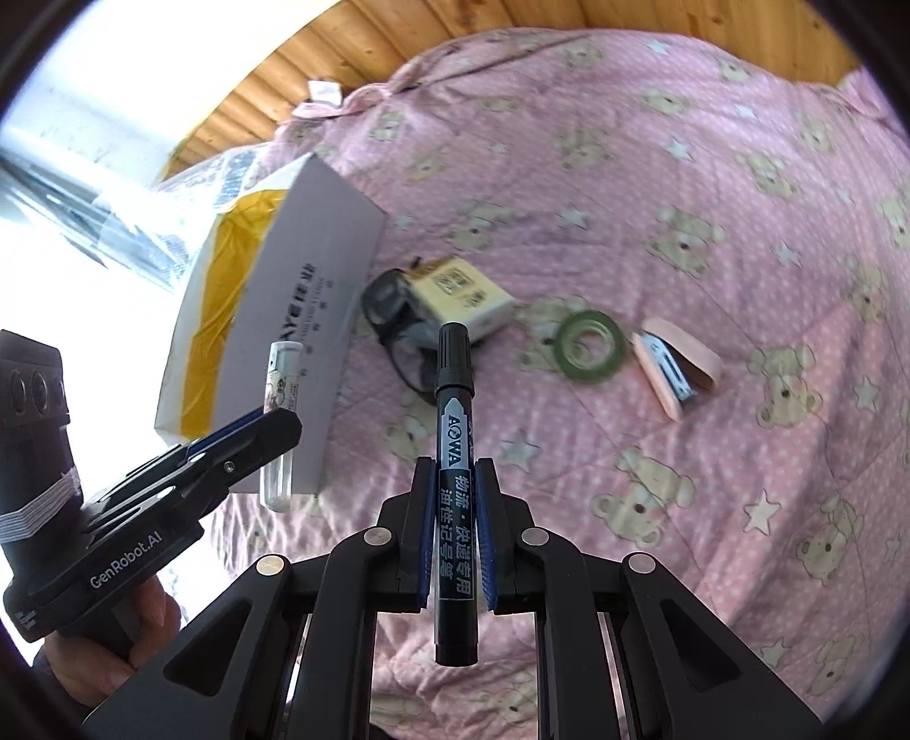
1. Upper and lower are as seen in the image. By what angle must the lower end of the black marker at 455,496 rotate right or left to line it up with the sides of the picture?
Turn it left by 1°
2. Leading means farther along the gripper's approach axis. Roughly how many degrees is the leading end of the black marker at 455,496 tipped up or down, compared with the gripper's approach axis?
Up by 40°
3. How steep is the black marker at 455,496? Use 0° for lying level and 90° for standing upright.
17°
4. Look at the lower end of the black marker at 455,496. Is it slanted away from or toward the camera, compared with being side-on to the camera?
Toward
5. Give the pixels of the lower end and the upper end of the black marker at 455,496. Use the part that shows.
456,666 and 453,322
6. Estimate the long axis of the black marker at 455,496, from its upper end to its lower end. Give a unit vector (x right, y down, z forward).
(0.01, 0.81, -0.58)
